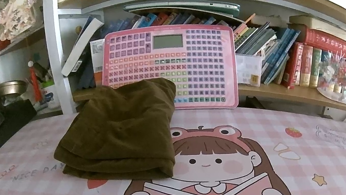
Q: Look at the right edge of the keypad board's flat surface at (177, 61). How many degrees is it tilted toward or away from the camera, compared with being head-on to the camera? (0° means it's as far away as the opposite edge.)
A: Away by 1°
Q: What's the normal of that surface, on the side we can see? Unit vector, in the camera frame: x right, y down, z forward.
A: (0.00, -0.07, -1.00)
